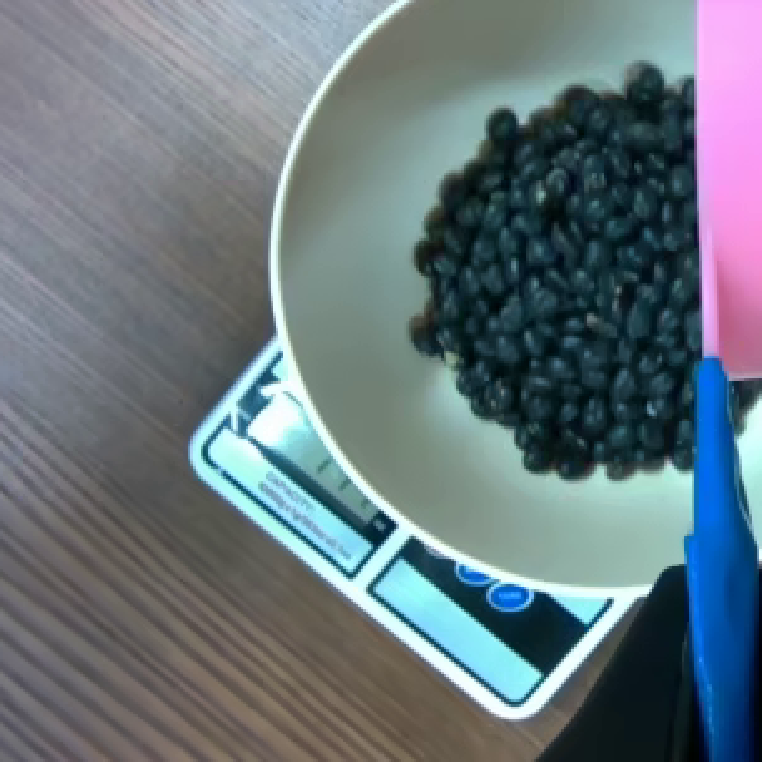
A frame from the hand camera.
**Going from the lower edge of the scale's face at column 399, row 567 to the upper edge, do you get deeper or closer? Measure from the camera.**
closer

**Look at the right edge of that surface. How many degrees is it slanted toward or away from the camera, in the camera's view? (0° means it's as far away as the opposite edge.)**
22° toward the camera

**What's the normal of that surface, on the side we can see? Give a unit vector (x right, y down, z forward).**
x=-0.38, y=0.15, z=-0.91

